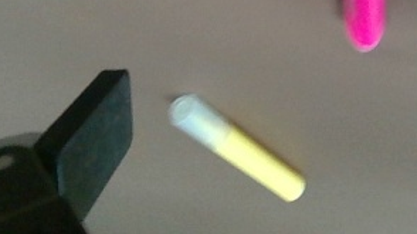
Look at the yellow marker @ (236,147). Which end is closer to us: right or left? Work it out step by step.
Ends: left (173,101); right (301,194)
Axis, right to left (right, down, forward): [-0.57, -0.41, -0.71]
Result: the left end
